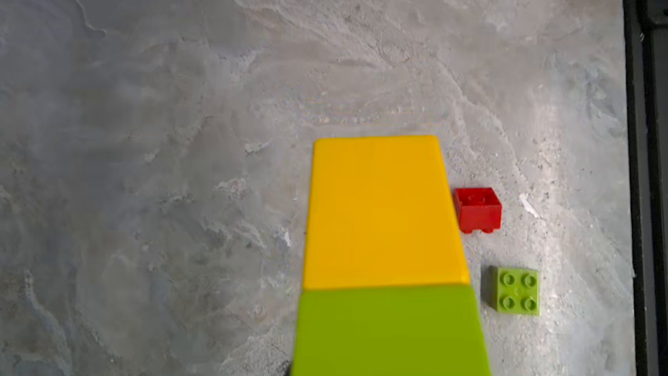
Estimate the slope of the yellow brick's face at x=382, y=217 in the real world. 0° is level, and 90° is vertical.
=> 36 degrees.
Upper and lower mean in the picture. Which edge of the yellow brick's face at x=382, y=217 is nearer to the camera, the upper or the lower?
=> The lower edge.
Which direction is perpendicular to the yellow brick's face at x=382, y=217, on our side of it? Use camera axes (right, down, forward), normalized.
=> x=-0.11, y=-0.66, z=-0.75
